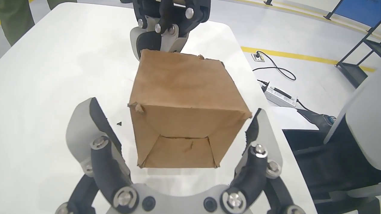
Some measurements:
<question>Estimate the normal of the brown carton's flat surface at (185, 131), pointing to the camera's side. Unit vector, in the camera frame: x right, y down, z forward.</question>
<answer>[0.09, 0.68, -0.73]</answer>
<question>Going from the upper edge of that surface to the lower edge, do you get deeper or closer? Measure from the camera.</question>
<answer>Deeper</answer>
